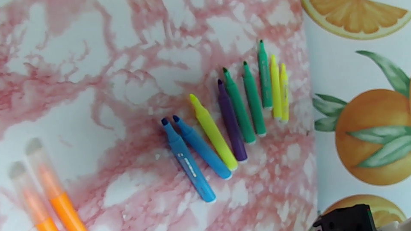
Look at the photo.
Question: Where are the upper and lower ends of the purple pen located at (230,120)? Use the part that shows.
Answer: (218,79) and (243,161)

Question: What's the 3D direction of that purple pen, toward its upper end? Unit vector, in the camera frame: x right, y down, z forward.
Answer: [-0.30, -0.93, -0.22]

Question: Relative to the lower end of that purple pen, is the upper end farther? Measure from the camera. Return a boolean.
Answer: False

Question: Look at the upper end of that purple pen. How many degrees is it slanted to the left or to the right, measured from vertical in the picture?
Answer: Left by 17 degrees.

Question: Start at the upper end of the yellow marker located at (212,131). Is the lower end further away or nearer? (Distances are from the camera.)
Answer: Further away.

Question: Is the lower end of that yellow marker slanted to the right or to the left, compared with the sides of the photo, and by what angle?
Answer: Right by 31 degrees.

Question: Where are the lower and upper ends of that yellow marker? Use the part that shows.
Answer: (235,169) and (190,94)

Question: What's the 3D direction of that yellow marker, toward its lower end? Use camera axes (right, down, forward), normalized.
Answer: [0.47, 0.78, 0.42]

